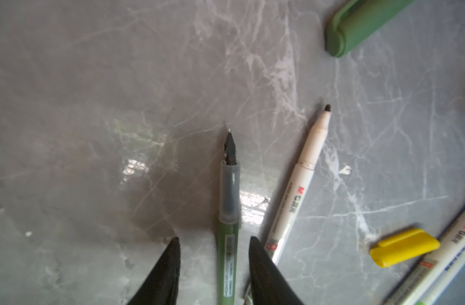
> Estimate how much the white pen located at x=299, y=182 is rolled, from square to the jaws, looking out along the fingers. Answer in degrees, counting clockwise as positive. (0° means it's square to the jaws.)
18
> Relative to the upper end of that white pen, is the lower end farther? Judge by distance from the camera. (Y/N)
Y
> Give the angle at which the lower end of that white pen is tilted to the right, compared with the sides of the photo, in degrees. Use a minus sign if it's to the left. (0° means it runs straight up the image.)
-21
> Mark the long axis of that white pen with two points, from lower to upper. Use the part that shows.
x=268, y=259 and x=329, y=104
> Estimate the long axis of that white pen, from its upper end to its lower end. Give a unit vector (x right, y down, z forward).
[-0.31, 0.94, 0.16]
